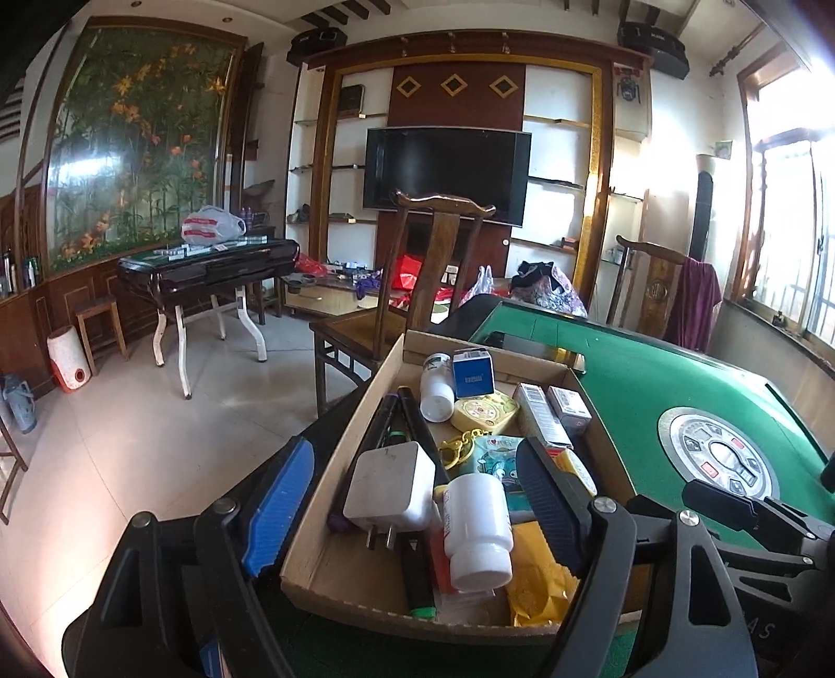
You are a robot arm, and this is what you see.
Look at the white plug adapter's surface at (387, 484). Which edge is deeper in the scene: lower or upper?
the upper edge
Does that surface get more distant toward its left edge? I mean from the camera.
yes
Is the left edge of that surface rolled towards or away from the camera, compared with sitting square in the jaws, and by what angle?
away from the camera by 28°
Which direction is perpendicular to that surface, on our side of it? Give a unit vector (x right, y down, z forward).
[-0.46, -0.76, -0.46]
